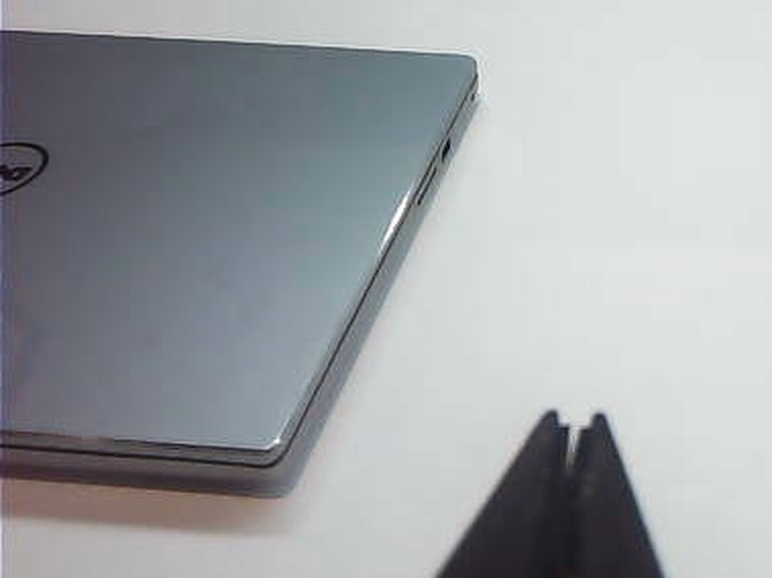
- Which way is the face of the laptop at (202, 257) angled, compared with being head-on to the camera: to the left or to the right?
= left
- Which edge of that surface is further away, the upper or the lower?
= upper
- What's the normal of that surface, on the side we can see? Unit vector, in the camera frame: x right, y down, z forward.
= (-0.15, -0.74, -0.66)
